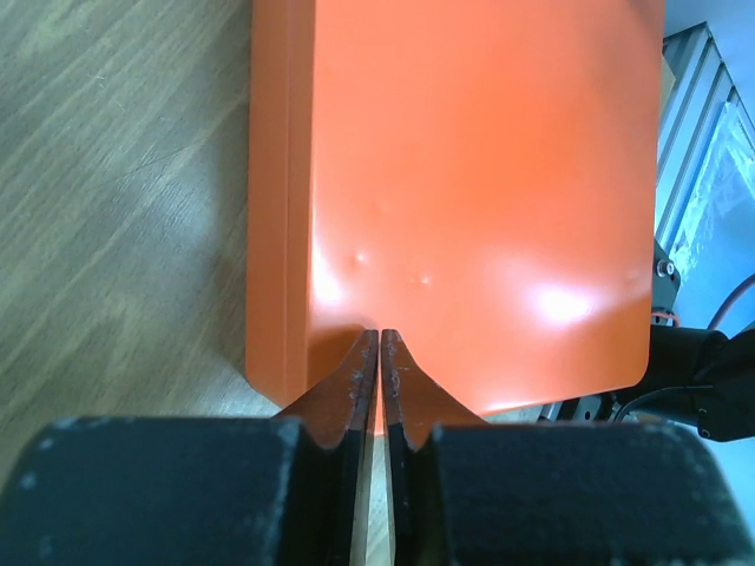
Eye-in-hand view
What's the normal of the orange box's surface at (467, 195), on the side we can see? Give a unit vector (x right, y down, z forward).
x=0.51, y=0.03, z=-0.86
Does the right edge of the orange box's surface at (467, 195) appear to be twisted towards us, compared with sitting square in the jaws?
no
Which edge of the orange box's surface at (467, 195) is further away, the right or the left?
right
